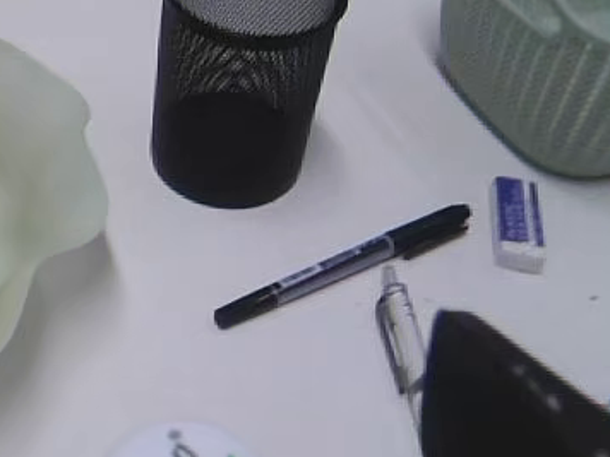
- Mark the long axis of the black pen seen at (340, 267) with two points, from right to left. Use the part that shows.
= (471, 214) and (214, 319)
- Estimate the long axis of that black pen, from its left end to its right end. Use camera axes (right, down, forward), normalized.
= [0.81, -0.32, 0.49]
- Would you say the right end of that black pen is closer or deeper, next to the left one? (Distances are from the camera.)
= Deeper
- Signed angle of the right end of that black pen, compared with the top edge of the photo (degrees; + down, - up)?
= -22
